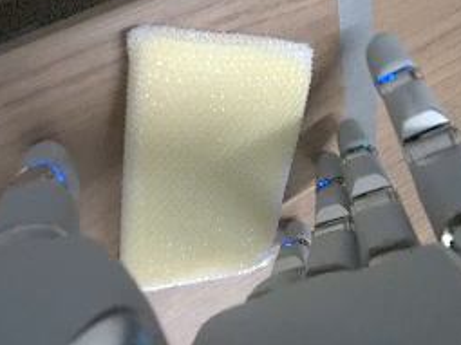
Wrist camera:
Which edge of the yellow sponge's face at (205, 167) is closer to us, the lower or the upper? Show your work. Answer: Normal (right, down, forward): x=0.35, y=0.44, z=-0.83
Result: upper
